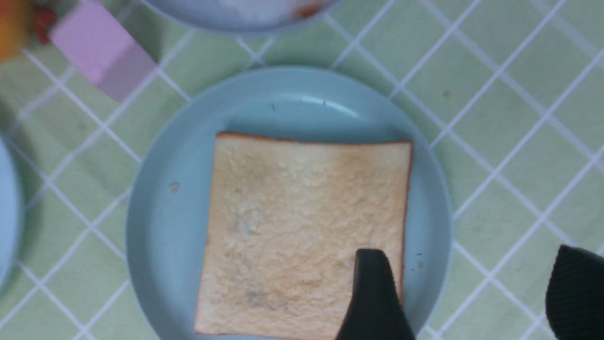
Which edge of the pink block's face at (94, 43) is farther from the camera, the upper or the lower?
upper

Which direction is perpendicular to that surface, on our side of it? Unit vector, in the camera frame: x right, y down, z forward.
(0.00, -0.07, -1.00)

